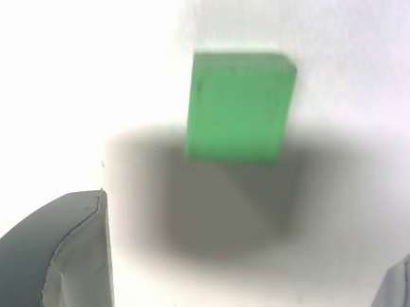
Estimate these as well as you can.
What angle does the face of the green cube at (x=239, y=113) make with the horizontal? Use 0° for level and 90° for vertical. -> 1 deg.
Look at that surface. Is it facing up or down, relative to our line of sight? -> Down.
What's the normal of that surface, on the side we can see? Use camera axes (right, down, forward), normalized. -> [0.02, 0.37, -0.93]
